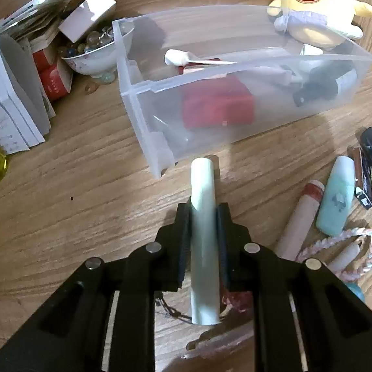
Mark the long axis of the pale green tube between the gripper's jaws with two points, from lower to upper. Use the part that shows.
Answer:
column 207, row 325 and column 201, row 157
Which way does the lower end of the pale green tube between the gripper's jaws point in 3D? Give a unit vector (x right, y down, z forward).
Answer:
x=-0.01, y=0.89, z=-0.45
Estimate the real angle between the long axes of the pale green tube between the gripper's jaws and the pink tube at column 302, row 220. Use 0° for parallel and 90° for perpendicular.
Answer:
37 deg
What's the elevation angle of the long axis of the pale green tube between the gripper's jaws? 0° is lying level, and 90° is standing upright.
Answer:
0 deg
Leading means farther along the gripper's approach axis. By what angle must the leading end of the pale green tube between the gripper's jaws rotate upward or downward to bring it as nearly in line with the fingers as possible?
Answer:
Turn it 40 deg downward
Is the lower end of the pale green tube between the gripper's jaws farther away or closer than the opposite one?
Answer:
Closer
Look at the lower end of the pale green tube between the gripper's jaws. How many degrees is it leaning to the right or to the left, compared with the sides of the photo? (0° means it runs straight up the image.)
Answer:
2 deg to the right
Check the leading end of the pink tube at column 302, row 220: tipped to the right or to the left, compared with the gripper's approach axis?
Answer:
To the right
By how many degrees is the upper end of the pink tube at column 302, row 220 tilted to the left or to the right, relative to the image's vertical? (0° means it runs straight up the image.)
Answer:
24 deg to the right
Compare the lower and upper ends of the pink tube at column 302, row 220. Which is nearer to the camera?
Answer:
The lower end
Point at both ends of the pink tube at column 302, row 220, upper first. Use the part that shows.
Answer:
column 318, row 180 and column 283, row 258
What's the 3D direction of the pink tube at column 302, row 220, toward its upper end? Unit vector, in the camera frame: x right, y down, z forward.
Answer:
x=0.61, y=-0.75, z=0.27
